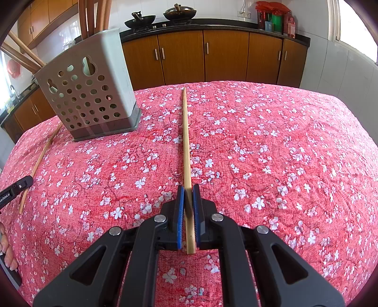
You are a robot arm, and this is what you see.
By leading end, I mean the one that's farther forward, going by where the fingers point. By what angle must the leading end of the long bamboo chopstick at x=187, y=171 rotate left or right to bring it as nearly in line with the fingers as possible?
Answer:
Turn it 3° right.
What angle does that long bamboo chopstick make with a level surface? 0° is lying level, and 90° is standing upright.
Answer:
2°.
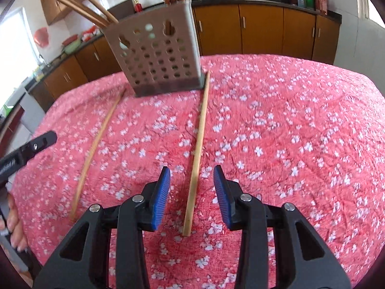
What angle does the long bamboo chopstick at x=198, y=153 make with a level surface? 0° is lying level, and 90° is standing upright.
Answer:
1°.
